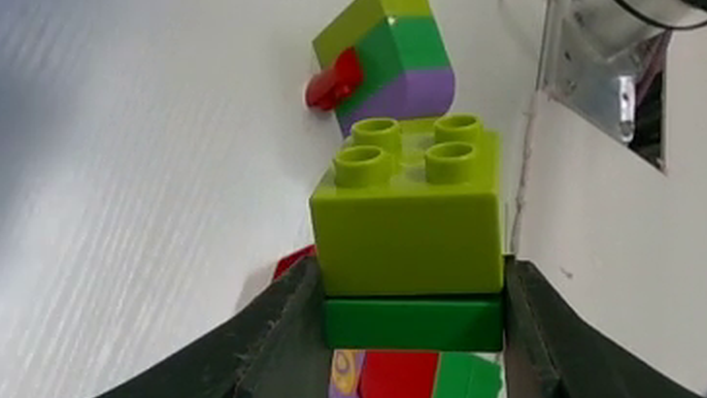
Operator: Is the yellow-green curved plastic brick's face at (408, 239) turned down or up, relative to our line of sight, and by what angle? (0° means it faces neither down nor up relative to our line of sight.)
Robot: Down by 26°
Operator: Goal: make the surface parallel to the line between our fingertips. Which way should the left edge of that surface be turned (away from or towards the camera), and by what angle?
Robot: Turn it towards the camera by 5°
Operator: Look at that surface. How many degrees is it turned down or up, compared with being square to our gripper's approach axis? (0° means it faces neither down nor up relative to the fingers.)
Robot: Up by 28°
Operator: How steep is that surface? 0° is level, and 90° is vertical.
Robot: 60°
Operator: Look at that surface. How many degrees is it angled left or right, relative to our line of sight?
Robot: Left by 9°
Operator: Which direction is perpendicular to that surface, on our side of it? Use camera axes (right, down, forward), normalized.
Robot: [-0.20, 0.39, -0.90]
